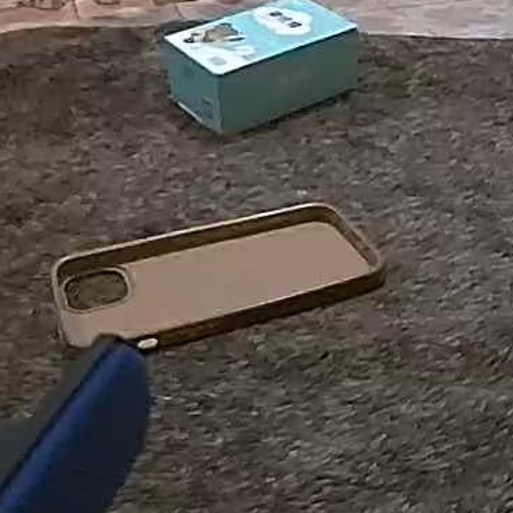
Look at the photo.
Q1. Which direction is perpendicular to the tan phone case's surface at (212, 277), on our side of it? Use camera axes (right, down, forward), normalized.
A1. (-0.08, -0.84, -0.53)

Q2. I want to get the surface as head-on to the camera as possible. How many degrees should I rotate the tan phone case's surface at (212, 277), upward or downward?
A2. Turn it 57° downward

